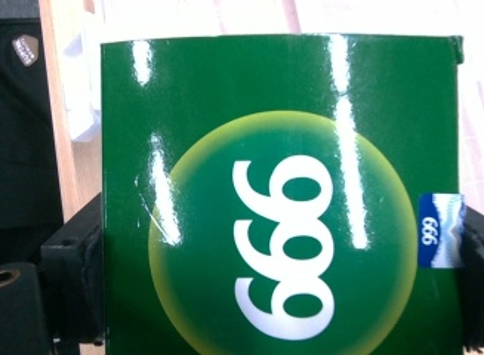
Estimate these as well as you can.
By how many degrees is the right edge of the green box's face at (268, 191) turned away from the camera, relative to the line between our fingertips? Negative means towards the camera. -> -1
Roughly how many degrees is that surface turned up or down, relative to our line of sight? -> 4 deg down
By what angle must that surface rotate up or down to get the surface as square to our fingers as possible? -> turn it 17 deg down
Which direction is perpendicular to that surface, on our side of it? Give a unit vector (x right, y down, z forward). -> [-0.01, 0.02, -1.00]
